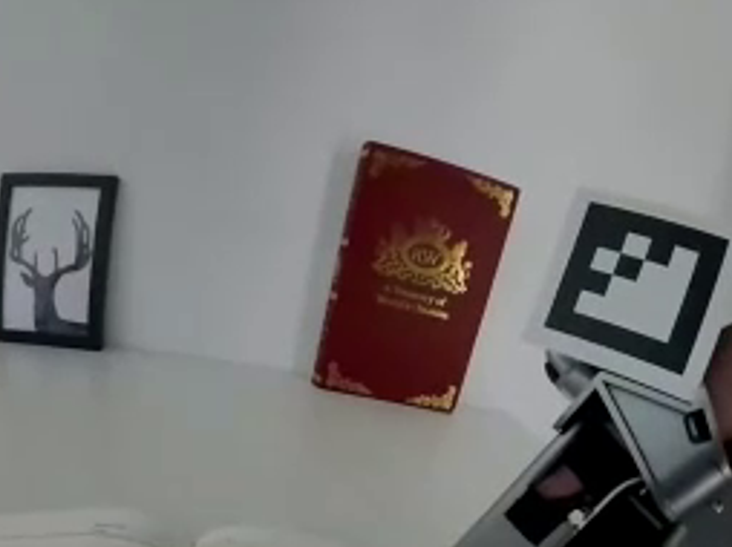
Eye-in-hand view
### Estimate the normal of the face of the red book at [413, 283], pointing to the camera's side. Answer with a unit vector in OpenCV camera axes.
x=0.06, y=0.02, z=-1.00

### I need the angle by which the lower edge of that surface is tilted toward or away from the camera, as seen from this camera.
away by 2°

